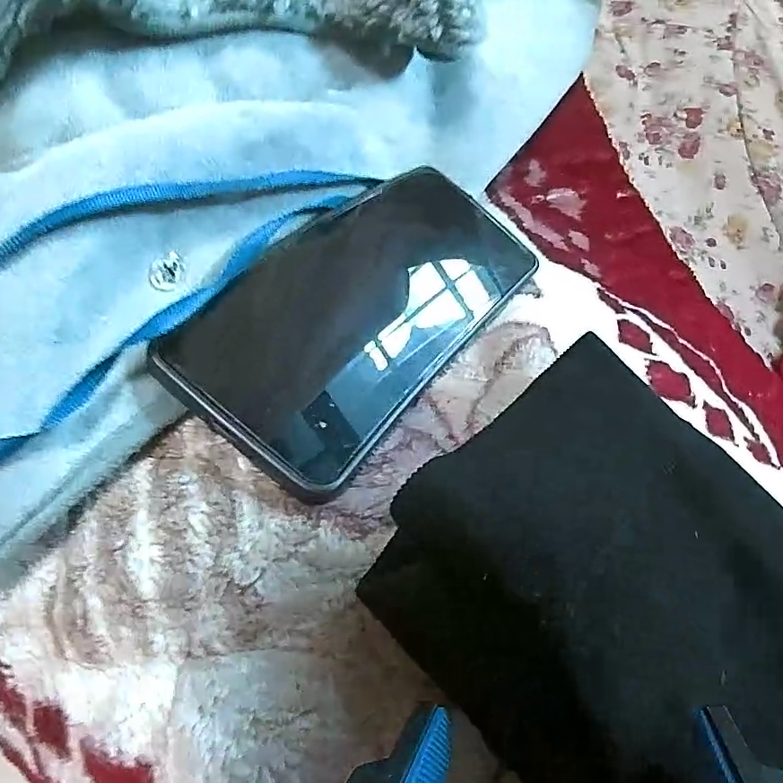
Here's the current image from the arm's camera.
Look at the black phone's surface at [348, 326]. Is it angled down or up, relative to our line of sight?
up
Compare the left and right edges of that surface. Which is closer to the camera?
left
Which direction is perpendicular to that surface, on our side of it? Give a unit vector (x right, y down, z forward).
(0.38, -0.50, -0.78)
